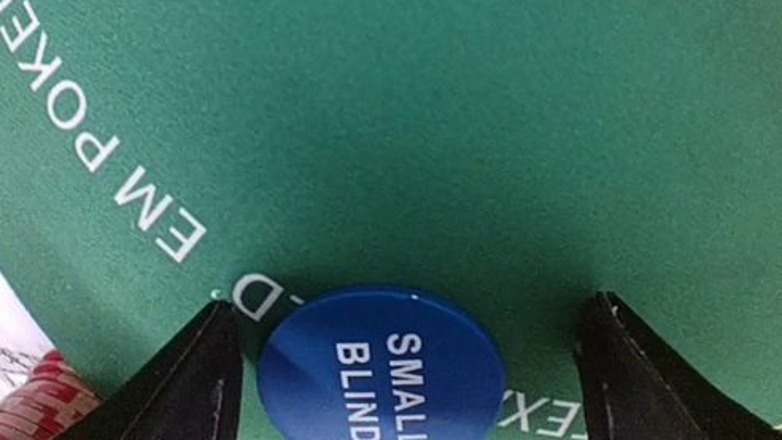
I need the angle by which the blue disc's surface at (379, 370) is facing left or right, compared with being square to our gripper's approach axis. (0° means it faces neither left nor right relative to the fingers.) 1 degree left
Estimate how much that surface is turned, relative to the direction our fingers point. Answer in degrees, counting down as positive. -22
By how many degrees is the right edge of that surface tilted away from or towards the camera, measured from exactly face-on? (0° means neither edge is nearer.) 4 degrees towards the camera
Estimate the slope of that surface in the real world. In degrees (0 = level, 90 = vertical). 2 degrees
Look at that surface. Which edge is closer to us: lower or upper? The upper edge
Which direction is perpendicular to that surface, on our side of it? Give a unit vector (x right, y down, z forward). x=-0.04, y=0.36, z=-0.93
